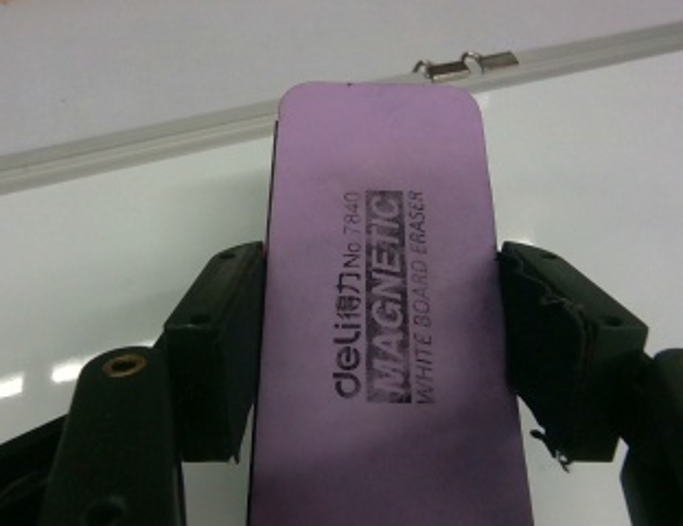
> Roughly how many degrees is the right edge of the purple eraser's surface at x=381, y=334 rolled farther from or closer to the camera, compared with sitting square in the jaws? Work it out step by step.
Normal (right, down, forward): (0.02, -0.41, -0.91)
Line between the fingertips: (1.00, 0.00, 0.01)
Result: Farther by 1 degree.
